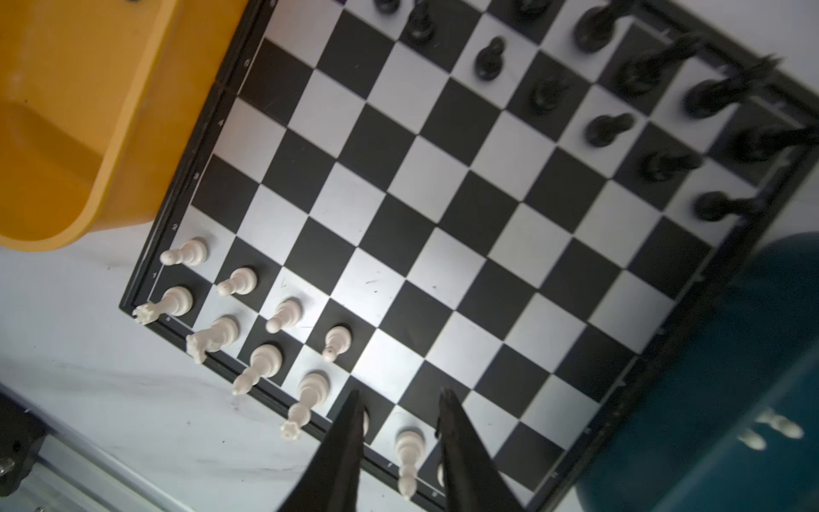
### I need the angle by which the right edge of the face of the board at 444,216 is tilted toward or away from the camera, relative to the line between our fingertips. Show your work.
Normal (right, down, forward): [-0.04, 0.16, -0.99]
Line between the fingertips: [1.00, 0.00, 0.05]
Result: Toward by 5°

